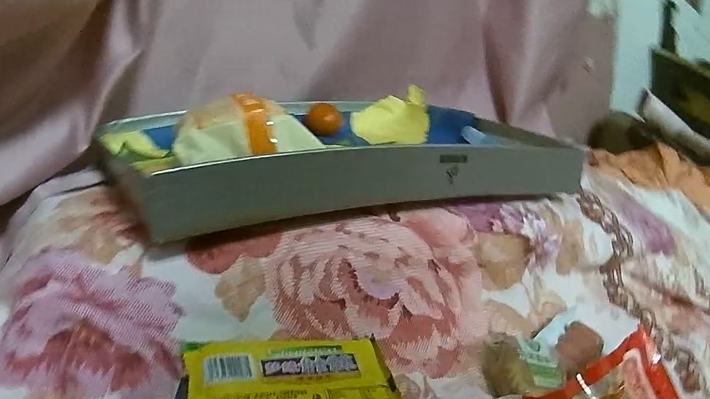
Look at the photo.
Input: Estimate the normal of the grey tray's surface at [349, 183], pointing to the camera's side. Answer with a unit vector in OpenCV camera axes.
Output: x=0.53, y=0.41, z=-0.75
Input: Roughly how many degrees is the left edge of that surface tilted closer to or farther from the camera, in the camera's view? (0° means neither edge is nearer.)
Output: 34 deg closer to the camera
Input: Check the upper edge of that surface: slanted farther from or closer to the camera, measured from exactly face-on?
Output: closer to the camera
